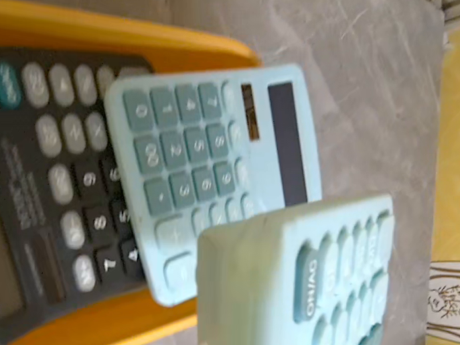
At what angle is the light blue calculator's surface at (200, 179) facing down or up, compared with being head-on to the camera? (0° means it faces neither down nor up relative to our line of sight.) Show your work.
Normal (right, down, forward): (0.67, -0.09, -0.74)
Result: up by 6°
